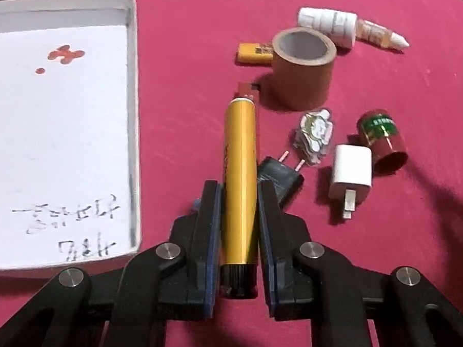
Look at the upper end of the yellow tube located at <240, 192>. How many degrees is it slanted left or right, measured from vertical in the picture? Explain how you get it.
Ends: upper <241, 85>; lower <239, 299>
Result: right by 1°

